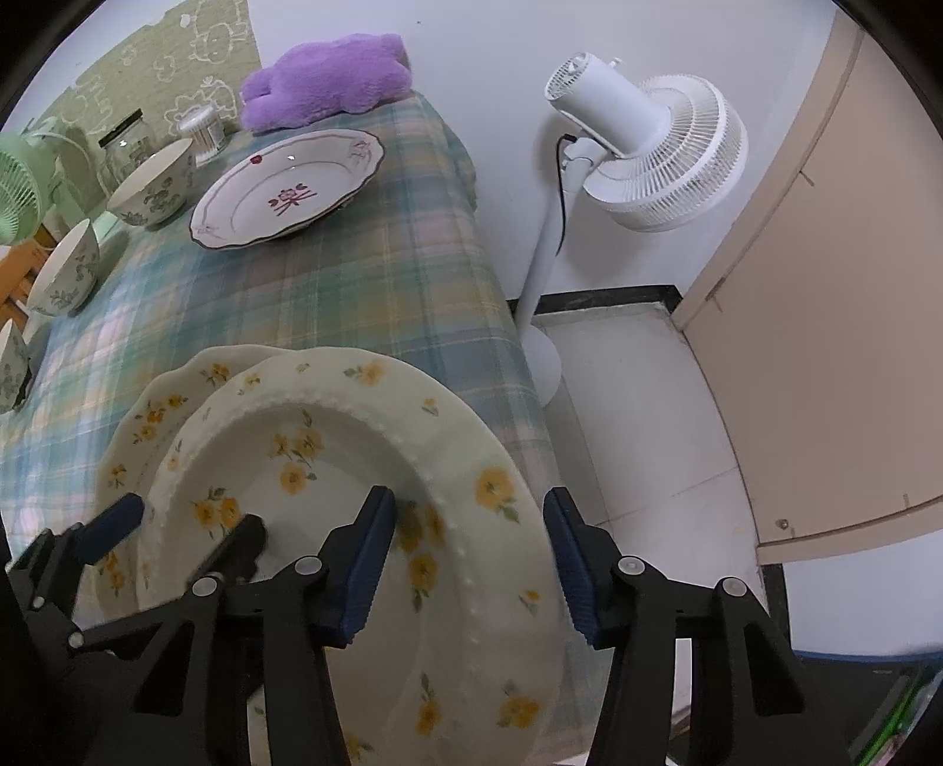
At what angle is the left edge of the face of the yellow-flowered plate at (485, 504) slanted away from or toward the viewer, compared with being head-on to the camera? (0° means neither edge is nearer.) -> away from the viewer by 8 deg
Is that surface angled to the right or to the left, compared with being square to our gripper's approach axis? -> to the left
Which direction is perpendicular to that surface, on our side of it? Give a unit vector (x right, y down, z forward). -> [-0.17, -0.44, -0.88]
